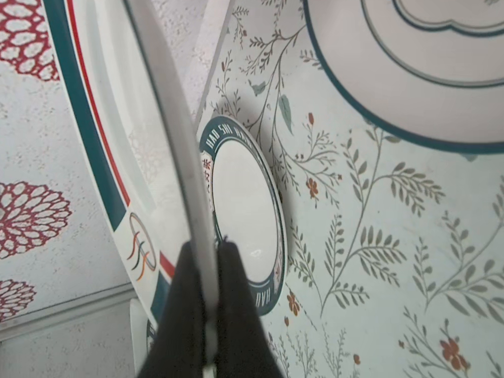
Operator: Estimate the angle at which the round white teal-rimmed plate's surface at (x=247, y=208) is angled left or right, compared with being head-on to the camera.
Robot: Left by 61°
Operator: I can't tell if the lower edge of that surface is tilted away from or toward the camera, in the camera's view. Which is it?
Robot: Away from the camera
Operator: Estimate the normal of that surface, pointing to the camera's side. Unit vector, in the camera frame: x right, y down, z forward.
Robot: [-0.85, 0.20, -0.49]
